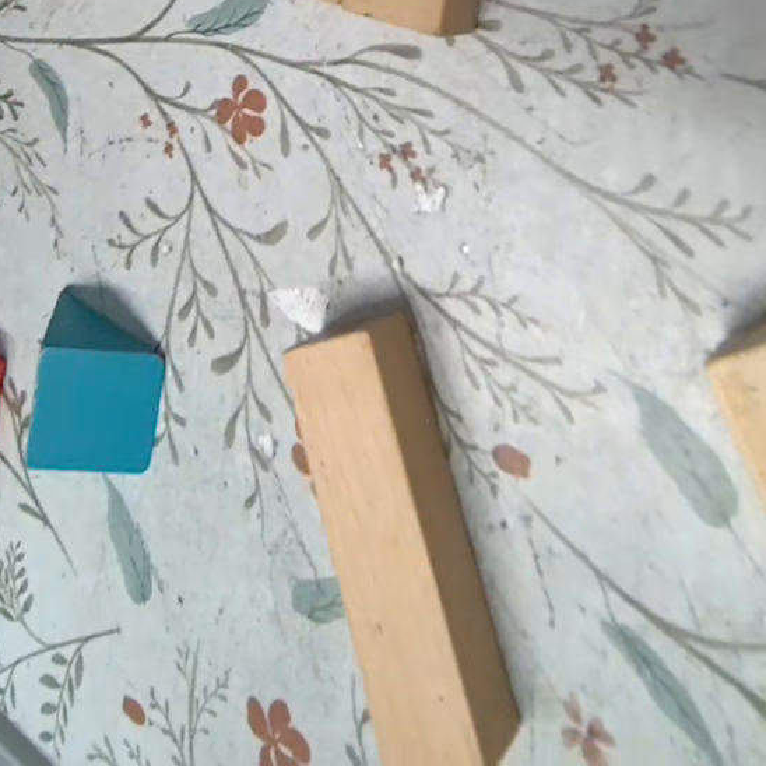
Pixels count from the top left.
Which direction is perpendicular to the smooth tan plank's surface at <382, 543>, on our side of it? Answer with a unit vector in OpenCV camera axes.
[-0.56, 0.32, -0.76]
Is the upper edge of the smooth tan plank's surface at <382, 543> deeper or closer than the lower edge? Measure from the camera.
closer
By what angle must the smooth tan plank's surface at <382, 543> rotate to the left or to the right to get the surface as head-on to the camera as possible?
turn it 38° to the right
